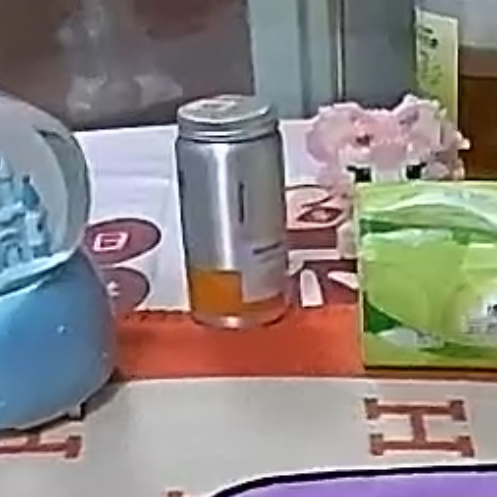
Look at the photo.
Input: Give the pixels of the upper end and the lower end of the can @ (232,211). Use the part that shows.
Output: (224,95) and (239,327)
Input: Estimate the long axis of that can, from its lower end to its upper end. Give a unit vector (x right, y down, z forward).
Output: x=-0.05, y=-0.94, z=-0.33
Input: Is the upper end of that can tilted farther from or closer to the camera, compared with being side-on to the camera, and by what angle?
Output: closer by 18 degrees
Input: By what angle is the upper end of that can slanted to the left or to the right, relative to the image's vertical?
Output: left by 4 degrees
